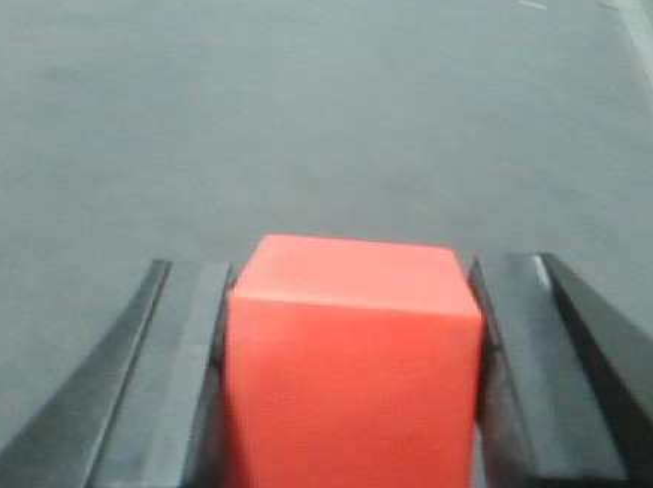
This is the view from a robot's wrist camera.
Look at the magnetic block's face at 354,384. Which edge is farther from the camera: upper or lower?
Lower.
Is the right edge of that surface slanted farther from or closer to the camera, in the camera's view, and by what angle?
1° closer.
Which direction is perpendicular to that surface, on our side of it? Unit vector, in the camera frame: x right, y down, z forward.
(-0.06, 0.27, -0.96)
